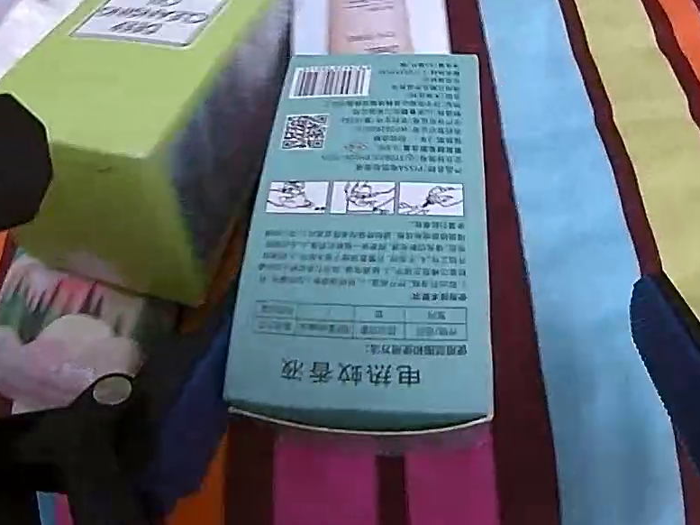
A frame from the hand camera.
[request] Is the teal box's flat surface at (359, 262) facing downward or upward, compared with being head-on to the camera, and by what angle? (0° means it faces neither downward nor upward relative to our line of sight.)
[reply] Up by 28 degrees.
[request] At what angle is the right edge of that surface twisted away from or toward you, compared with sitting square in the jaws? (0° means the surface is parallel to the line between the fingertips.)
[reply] Away by 2 degrees.
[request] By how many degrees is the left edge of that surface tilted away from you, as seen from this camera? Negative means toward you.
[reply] 7
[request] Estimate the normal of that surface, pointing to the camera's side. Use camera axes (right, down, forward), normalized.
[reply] [-0.12, -0.46, -0.88]
